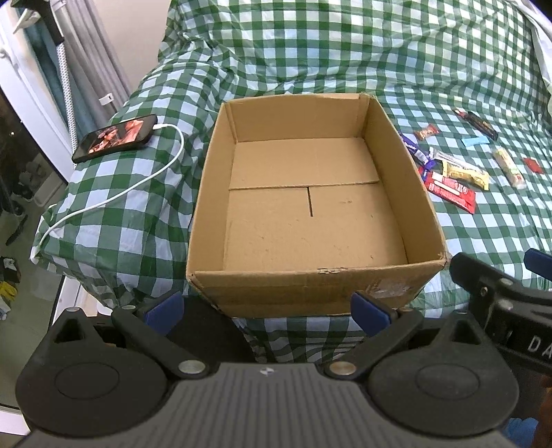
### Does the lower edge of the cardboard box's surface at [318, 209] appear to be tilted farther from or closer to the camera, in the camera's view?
Closer to the camera

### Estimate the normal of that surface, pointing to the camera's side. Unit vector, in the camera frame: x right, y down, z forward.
[-0.08, -0.56, -0.82]

